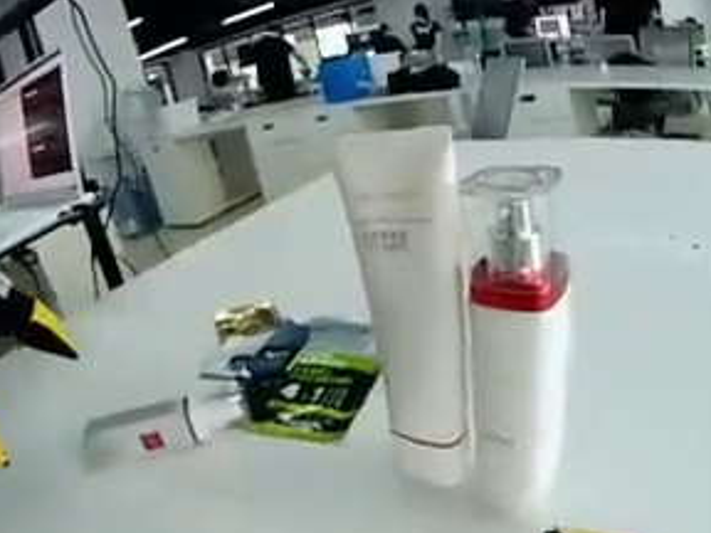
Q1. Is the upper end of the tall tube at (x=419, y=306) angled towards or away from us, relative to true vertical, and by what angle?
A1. 4 degrees away from us.

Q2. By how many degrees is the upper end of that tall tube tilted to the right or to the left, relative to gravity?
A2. 0 degrees.

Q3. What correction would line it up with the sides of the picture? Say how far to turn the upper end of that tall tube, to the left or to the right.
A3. Turn it 8 degrees to the right.

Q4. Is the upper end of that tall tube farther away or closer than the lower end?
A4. Closer.

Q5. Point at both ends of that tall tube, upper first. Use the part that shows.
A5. (x=387, y=128) and (x=437, y=486)

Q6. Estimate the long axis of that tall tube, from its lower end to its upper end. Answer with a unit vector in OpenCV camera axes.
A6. (-0.18, -0.93, -0.31)

